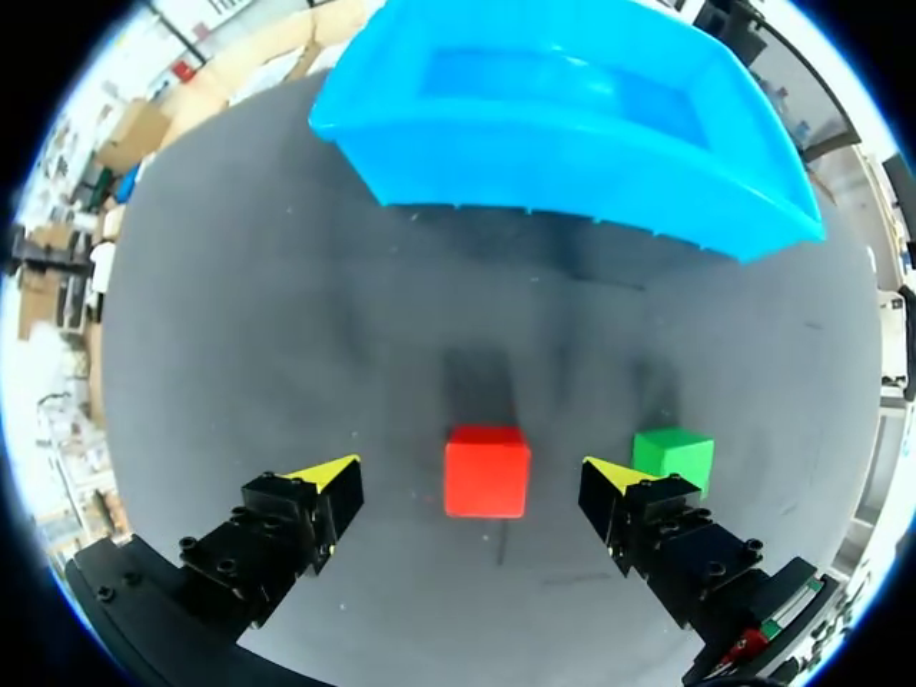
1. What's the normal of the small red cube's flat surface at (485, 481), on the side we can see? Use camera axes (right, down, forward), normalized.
(-0.08, -0.04, -1.00)
